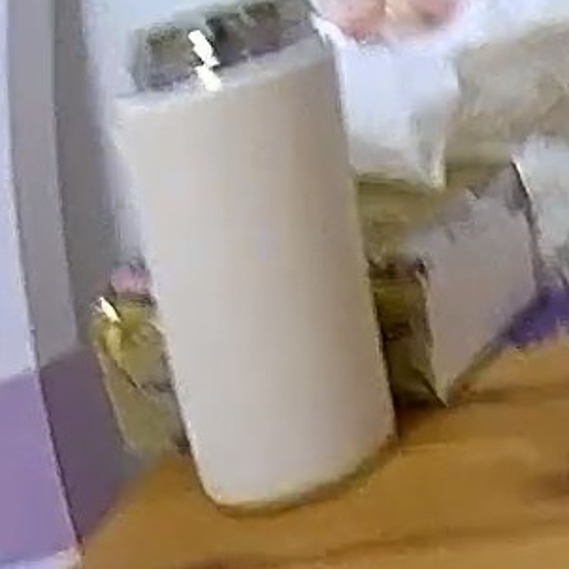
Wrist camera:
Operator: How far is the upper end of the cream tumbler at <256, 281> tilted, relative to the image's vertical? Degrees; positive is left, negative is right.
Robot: 12
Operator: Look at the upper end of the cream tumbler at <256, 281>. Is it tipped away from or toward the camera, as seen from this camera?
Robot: toward
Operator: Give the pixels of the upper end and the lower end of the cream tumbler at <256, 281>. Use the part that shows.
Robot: <217, 63> and <307, 499>
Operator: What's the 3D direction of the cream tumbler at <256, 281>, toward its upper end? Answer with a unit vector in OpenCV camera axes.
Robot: x=-0.26, y=-0.93, z=-0.27
